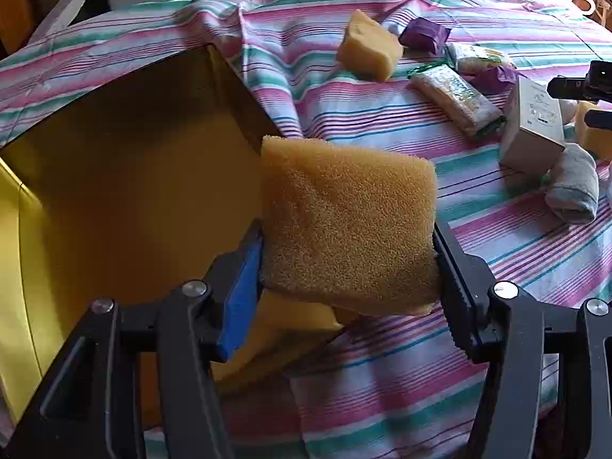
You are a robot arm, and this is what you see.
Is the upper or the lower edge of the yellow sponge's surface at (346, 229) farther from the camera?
Upper

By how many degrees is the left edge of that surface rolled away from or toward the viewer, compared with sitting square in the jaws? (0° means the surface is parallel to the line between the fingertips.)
Toward by 1 deg

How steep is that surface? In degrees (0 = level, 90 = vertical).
17 deg

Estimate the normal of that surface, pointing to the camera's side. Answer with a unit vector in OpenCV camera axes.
x=-0.09, y=-0.16, z=-0.98

